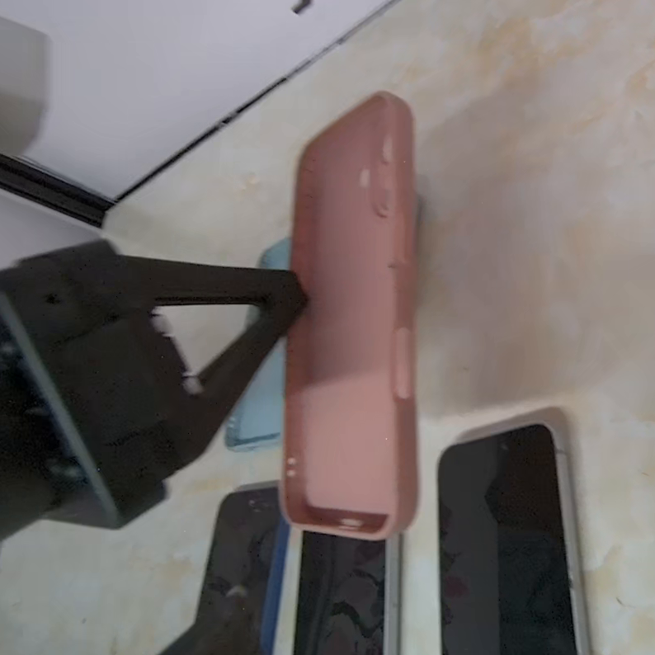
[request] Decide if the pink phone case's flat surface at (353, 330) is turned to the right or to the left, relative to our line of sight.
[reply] left
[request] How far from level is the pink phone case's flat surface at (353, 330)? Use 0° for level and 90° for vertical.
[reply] 13 degrees
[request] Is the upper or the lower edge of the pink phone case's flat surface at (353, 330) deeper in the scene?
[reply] upper
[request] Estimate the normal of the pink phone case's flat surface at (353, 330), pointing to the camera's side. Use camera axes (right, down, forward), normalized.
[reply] (-0.85, -0.09, -0.52)
